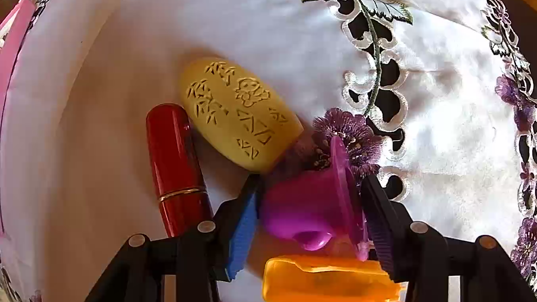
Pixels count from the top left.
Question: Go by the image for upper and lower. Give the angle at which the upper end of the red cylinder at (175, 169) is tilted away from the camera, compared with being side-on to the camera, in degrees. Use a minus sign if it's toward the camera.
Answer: 17

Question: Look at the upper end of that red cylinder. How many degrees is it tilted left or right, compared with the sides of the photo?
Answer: 12 degrees left

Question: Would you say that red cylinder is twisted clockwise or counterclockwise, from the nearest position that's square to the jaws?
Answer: Counterclockwise

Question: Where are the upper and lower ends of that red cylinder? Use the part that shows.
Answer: (165, 103) and (192, 233)

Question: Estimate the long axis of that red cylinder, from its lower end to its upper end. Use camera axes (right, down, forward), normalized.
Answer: (-0.31, -0.92, 0.25)

